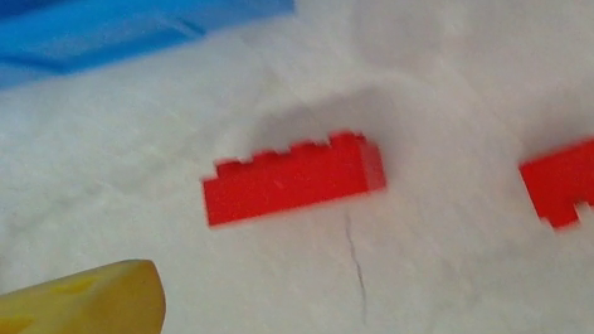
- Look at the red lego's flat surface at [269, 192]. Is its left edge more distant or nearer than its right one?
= More distant
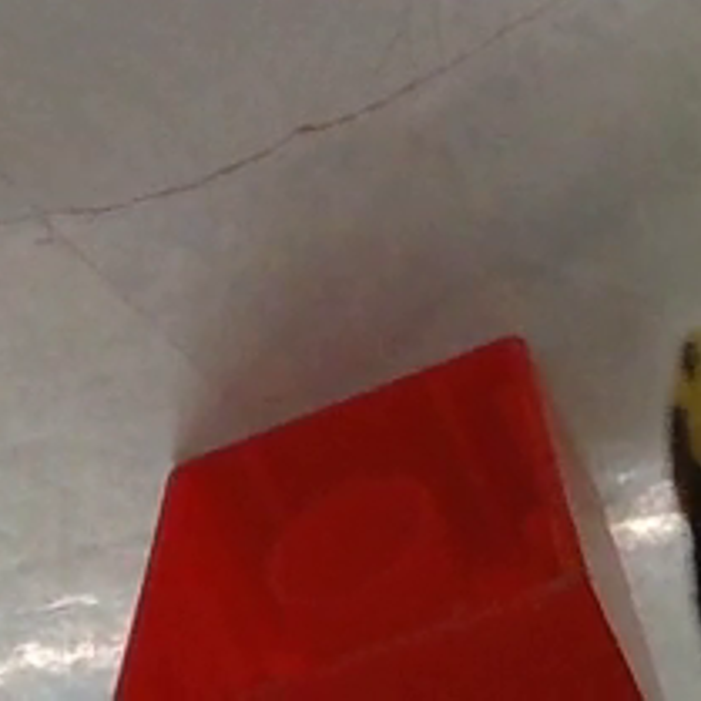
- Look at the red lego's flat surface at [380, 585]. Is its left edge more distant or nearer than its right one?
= More distant
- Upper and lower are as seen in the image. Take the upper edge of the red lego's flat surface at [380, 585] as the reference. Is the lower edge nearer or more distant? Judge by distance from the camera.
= Nearer
